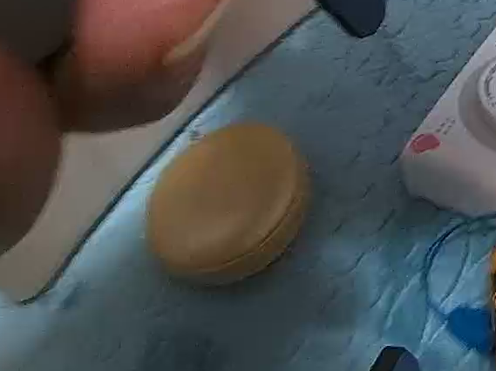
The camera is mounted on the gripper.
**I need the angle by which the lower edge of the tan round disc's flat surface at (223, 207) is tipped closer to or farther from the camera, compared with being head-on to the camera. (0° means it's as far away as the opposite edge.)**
36° closer to the camera

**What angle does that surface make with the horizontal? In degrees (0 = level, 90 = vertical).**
3°

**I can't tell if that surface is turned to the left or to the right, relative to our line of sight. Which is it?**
to the left

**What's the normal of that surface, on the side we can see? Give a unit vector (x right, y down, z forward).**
[-0.34, -0.58, -0.74]

